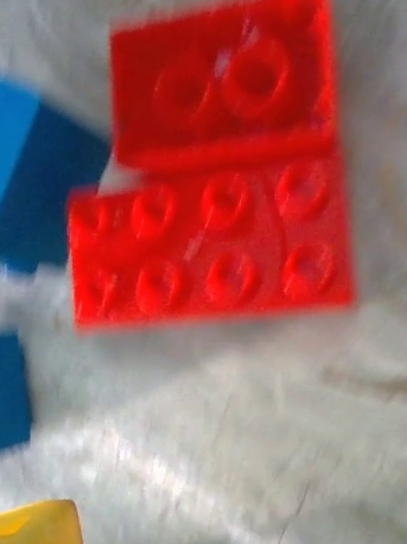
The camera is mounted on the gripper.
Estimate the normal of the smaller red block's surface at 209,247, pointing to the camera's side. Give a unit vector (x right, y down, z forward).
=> (-0.35, -0.05, -0.93)
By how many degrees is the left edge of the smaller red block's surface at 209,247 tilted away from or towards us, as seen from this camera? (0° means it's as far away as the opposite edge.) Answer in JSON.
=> {"direction": "away", "degrees": 20}
